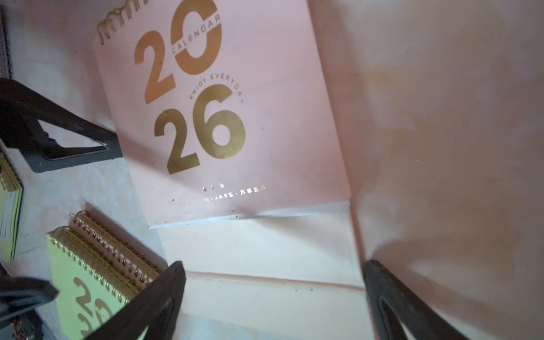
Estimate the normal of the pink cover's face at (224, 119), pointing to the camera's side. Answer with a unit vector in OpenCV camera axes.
x=-0.38, y=0.25, z=-0.89

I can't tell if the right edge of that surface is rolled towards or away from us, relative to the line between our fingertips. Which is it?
towards us

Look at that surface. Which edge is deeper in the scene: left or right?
the left edge

